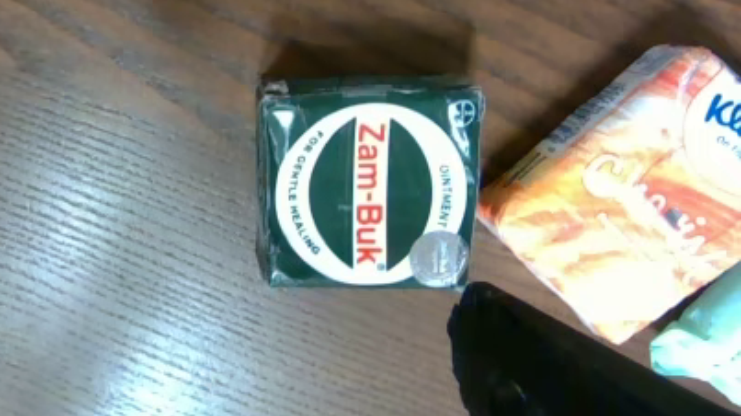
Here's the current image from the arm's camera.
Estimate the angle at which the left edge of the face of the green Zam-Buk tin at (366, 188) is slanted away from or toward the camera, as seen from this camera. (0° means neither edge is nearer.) toward by 13°
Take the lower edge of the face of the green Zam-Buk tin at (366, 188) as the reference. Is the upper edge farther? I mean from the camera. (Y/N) N
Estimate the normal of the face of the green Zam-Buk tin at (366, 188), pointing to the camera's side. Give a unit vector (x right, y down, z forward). x=0.22, y=0.32, z=-0.92
